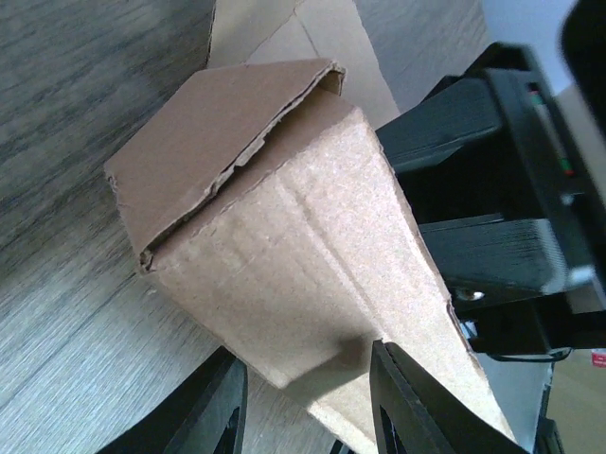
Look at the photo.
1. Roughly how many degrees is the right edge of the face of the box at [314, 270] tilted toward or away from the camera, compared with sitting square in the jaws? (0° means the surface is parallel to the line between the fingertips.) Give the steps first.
Normal (right, down, forward): (0.38, 0.36, -0.85)
Line between the fingertips: (1.00, -0.01, -0.02)
Result: Away from the camera by 23 degrees
